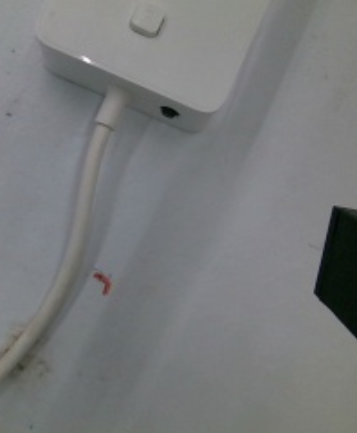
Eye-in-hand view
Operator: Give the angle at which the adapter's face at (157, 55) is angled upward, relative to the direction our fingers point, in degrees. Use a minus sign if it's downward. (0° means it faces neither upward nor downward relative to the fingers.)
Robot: 20
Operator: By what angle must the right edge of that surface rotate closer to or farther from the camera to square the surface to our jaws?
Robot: turn it farther from the camera by 1°
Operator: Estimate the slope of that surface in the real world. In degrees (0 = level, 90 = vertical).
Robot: 1°
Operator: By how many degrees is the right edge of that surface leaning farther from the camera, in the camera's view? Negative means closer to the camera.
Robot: 8
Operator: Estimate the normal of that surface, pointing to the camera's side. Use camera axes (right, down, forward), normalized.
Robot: [0.19, -0.05, -0.98]
